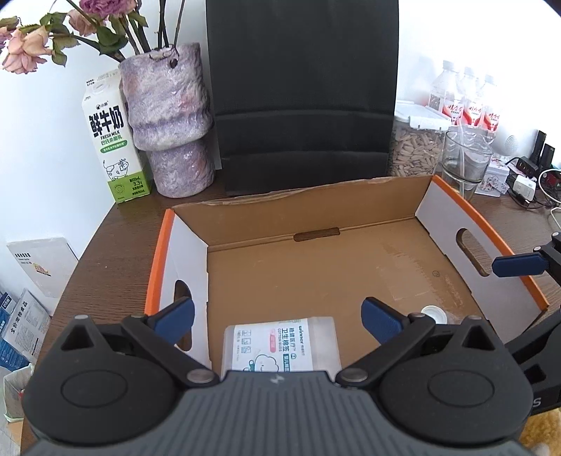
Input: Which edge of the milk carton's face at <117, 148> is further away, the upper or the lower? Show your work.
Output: Normal (right, down, forward): x=0.30, y=0.58, z=-0.75
Result: The lower edge
